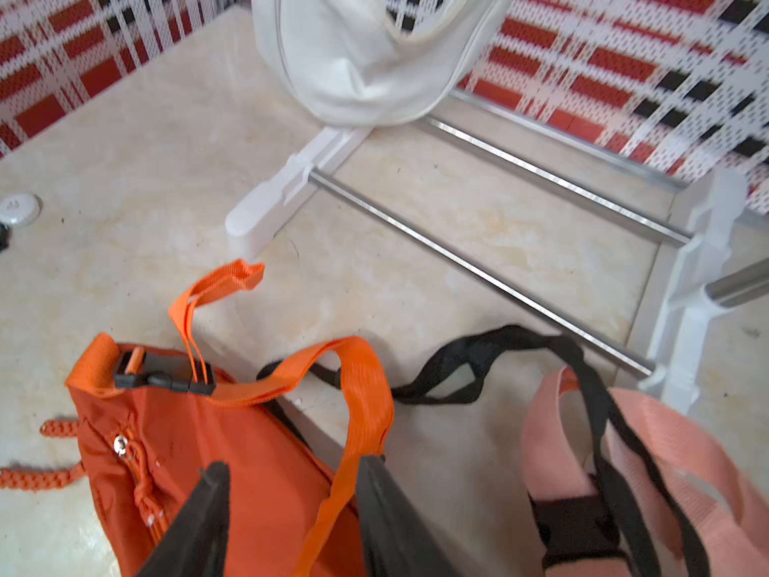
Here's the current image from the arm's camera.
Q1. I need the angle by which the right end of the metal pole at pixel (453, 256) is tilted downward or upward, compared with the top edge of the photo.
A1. 31° downward.

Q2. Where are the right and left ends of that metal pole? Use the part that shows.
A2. (651, 373) and (310, 172)

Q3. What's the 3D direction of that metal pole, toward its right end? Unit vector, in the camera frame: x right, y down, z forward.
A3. (0.83, 0.54, -0.13)

